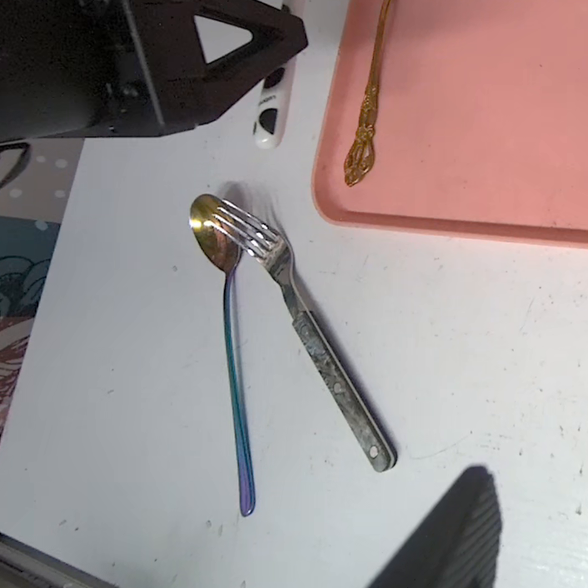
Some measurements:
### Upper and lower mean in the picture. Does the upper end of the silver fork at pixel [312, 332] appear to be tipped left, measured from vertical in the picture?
Yep

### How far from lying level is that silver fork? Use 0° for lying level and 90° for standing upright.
2 deg

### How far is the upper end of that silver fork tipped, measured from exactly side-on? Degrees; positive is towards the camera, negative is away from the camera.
-38

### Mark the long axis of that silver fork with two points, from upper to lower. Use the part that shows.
[235, 188] and [386, 471]

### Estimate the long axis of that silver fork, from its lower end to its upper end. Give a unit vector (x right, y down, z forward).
(-0.36, -0.69, 0.63)

